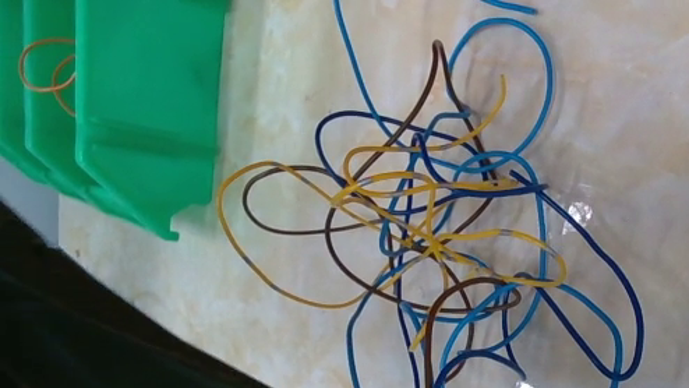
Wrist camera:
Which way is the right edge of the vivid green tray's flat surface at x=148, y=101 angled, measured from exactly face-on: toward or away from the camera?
Away.

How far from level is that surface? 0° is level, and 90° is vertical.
83°.

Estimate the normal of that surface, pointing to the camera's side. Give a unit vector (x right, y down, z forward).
[0.68, 0.07, -0.73]

